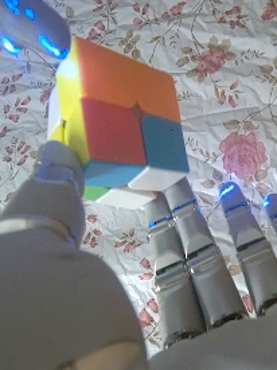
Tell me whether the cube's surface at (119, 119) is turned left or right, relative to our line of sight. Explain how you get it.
Normal (right, down, forward): (0.40, -0.39, -0.83)
Result: right
